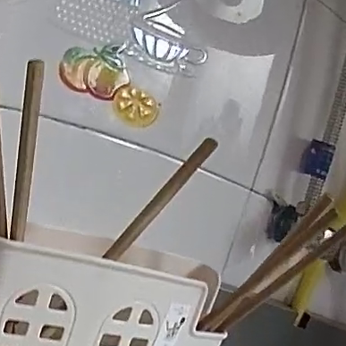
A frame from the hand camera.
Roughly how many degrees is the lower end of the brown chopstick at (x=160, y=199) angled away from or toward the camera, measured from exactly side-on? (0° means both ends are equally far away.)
4 degrees toward.
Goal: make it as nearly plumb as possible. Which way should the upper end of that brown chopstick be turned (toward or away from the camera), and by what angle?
Turn it 7 degrees toward the camera.
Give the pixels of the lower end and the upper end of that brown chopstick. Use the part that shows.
(x=107, y=261) and (x=214, y=139)
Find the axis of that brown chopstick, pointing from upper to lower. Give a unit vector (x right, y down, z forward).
(-0.64, 0.76, -0.12)
